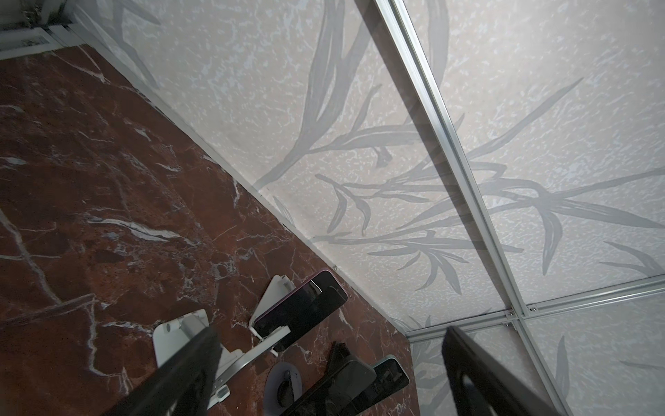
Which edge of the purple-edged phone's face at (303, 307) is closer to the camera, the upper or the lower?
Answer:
the upper edge
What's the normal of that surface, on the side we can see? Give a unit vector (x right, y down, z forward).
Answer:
x=0.18, y=0.26, z=-0.95
